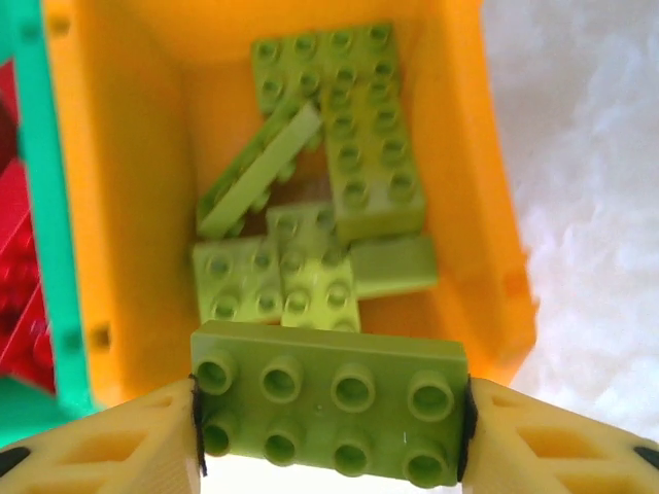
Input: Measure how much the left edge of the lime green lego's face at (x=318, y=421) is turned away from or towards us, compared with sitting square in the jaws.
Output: 7° away
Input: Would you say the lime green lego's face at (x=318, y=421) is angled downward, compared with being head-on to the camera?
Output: yes
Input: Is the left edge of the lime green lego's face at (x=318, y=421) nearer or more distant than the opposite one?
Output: more distant
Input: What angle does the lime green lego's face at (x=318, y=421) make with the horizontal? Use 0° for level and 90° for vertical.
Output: 10°
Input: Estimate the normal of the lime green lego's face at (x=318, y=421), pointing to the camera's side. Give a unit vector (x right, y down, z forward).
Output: x=-0.12, y=0.12, z=-0.99
